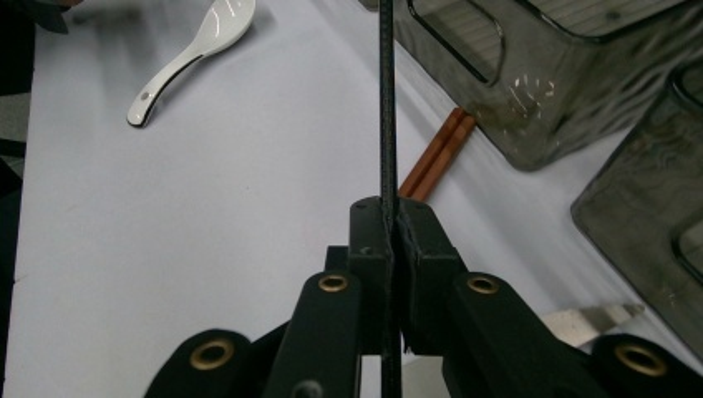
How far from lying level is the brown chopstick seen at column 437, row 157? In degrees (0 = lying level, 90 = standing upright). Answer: 1 degree.
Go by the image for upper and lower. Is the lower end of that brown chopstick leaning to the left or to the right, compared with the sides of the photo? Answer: Left.
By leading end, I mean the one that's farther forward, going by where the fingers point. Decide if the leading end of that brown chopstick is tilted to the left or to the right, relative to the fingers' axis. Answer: Right.
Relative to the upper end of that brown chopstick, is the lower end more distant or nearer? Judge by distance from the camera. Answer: Nearer.
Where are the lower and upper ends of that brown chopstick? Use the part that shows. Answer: column 408, row 200 and column 467, row 113
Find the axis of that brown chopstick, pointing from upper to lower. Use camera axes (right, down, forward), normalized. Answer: (-0.56, 0.73, -0.39)
